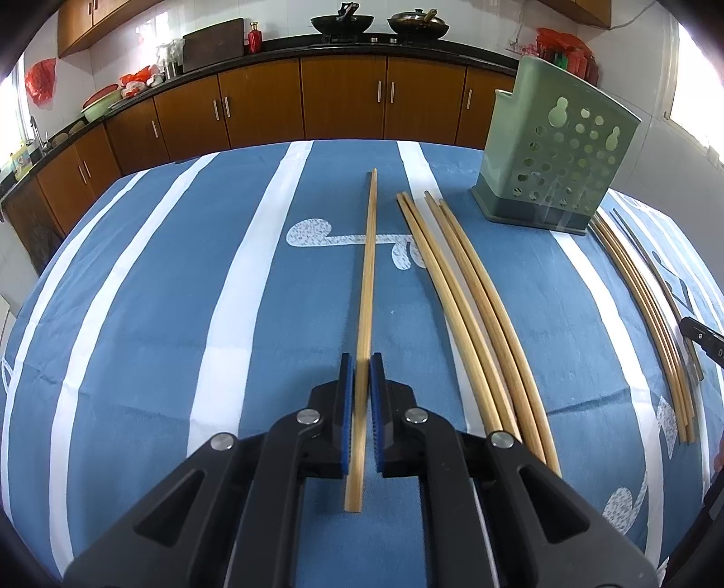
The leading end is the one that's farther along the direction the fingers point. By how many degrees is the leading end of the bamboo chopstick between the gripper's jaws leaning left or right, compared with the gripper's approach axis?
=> 4° right.
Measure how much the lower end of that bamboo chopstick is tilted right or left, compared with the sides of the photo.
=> 3° left.
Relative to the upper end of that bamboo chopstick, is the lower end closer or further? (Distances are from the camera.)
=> Closer.
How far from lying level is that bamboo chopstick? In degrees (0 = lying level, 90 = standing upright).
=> 0°.
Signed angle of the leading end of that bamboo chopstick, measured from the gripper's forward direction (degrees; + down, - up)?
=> -36
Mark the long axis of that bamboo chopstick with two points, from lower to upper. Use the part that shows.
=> column 353, row 512 and column 374, row 168
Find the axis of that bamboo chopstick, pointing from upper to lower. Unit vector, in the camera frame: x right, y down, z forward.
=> (-0.06, 0.78, -0.63)
